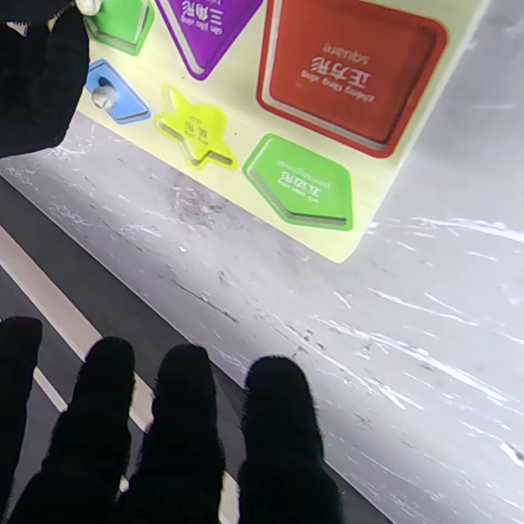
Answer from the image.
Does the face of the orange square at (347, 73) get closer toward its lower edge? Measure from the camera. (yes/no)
no
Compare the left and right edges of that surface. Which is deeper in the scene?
the left edge
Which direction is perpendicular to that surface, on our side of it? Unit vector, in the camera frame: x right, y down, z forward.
x=-0.61, y=0.66, z=-0.44
